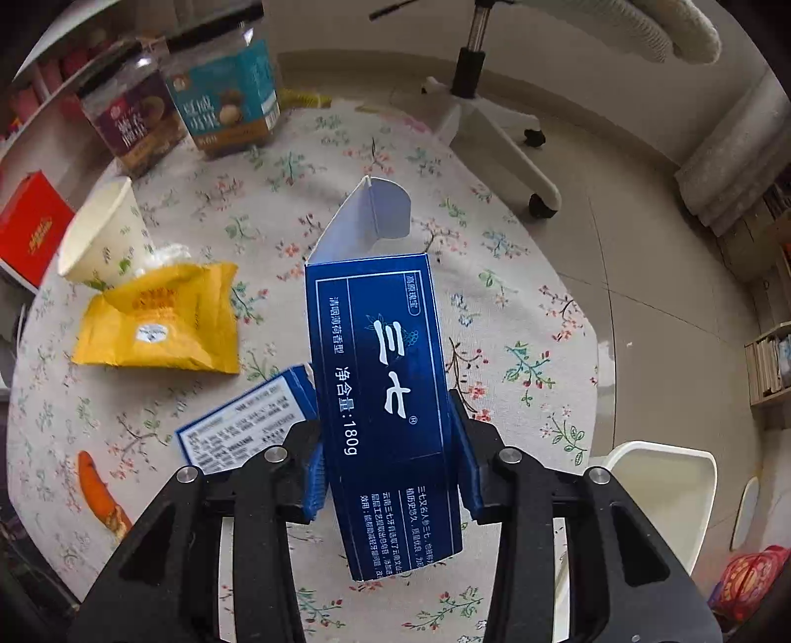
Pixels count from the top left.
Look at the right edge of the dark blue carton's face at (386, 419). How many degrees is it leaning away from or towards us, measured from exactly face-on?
7 degrees away
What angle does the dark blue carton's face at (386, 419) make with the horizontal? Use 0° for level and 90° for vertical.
13 degrees
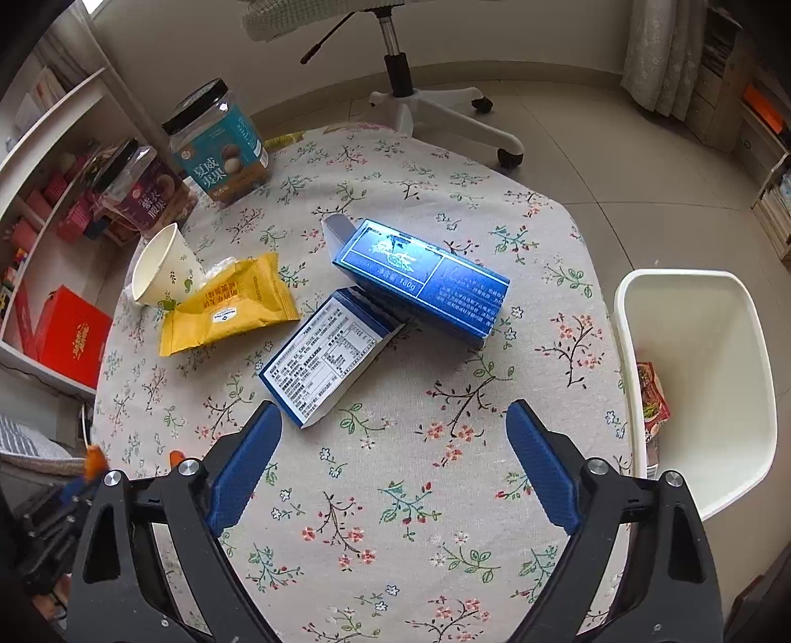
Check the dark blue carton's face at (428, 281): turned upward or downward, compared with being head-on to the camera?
up
